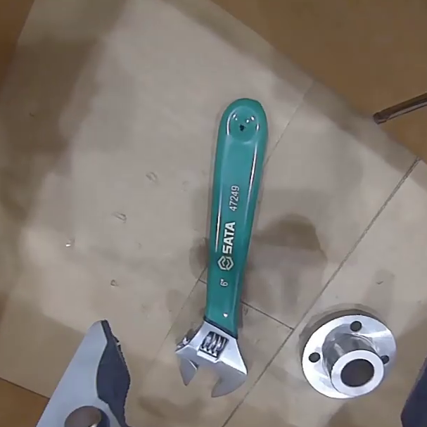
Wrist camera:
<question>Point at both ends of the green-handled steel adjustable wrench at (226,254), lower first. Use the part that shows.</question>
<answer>(208,396) and (247,98)</answer>
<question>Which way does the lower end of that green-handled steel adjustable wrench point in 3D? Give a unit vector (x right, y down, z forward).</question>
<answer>x=-0.13, y=0.98, z=0.16</answer>
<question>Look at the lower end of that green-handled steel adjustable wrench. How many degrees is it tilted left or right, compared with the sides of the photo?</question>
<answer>7° left</answer>
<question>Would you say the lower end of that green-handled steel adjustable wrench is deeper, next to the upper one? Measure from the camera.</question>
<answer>yes</answer>
